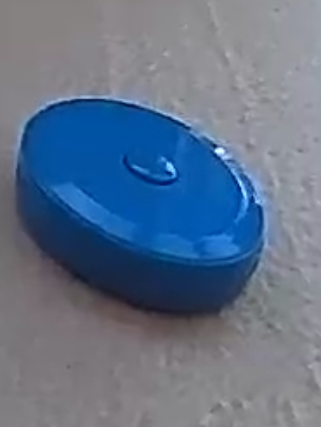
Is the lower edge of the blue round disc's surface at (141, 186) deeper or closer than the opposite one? closer
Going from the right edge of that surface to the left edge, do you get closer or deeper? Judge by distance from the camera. closer
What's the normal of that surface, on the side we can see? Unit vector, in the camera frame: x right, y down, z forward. x=0.27, y=-0.76, z=-0.60
